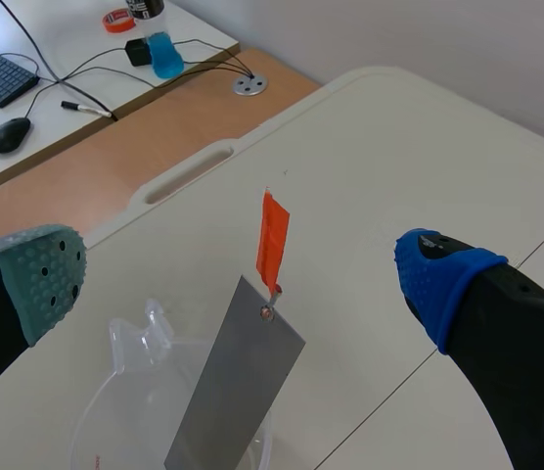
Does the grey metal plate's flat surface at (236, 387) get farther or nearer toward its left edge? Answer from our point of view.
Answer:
Farther.
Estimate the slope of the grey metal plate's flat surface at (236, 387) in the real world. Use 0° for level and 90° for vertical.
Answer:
50 degrees.
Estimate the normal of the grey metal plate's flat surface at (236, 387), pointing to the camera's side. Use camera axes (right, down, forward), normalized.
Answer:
(-0.69, 0.06, -0.72)
